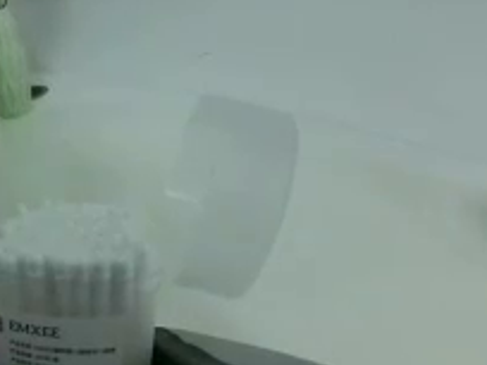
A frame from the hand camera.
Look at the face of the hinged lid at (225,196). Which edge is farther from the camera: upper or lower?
upper

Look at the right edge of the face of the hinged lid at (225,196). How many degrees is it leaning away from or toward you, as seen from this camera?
away by 5°

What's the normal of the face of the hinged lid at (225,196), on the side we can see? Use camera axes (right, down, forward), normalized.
(0.08, -0.82, -0.57)

